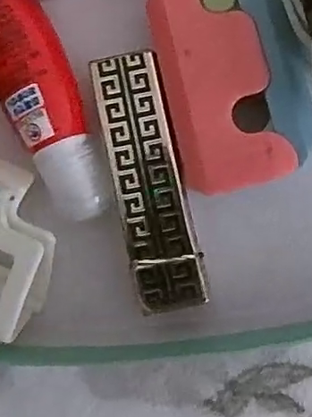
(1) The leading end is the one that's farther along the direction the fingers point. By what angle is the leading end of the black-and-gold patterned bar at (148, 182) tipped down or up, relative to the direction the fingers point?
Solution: 52° up
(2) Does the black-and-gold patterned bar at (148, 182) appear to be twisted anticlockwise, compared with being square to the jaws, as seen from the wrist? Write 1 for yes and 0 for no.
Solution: 1
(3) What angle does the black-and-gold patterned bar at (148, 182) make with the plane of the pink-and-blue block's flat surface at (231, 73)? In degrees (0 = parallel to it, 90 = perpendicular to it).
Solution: 1°
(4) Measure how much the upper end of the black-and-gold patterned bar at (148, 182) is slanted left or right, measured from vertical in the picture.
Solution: 11° left
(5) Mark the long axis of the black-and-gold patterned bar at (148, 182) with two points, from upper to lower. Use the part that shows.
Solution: (124, 53) and (174, 310)
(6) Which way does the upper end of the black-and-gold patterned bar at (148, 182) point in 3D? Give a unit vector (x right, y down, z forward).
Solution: [-0.19, -0.98, -0.04]
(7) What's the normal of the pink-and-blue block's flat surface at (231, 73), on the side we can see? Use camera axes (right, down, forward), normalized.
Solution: [-0.03, 0.02, -1.00]
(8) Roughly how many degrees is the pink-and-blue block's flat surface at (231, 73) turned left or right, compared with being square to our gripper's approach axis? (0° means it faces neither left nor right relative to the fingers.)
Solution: 1° left
